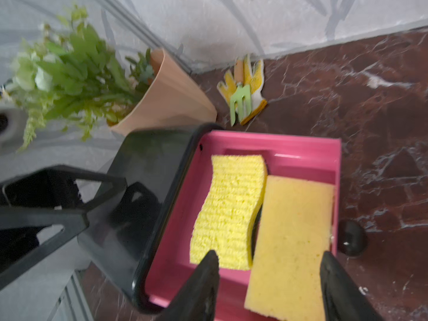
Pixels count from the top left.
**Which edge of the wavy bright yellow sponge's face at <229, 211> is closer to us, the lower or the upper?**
the lower edge

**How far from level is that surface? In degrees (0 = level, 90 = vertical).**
18°

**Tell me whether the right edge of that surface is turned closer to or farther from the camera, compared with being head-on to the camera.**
closer to the camera

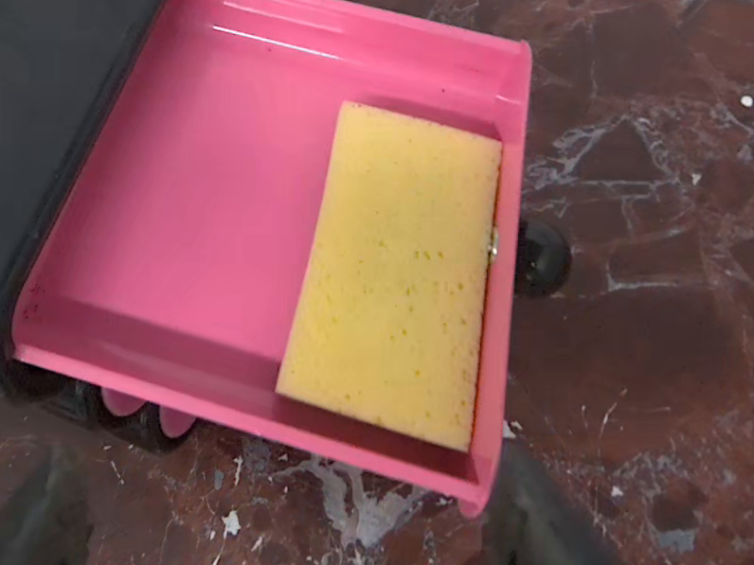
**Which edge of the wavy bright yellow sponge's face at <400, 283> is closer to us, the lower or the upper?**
the lower edge

